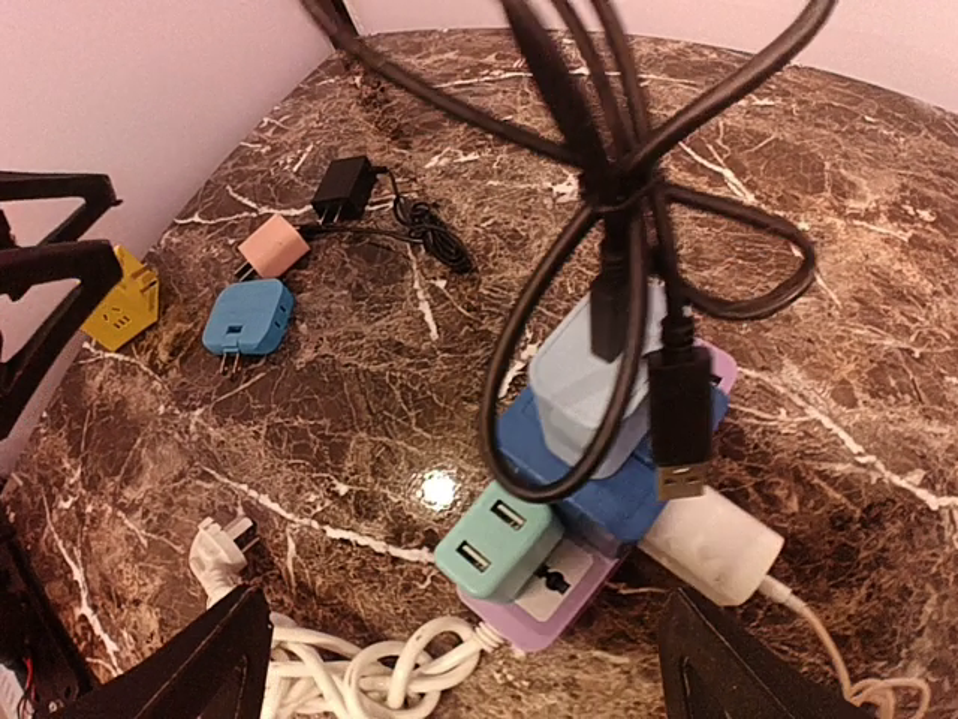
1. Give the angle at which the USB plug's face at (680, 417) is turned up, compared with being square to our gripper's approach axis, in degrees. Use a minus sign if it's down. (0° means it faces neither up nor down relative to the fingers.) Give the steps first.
Normal (right, down, forward): (-0.15, 0.46, -0.88)
Fingers: (-0.02, -0.43, 0.90)
Result: -2
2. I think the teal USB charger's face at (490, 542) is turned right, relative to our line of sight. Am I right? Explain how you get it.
Normal (right, down, forward): (-0.27, -0.46, -0.85)
Result: no
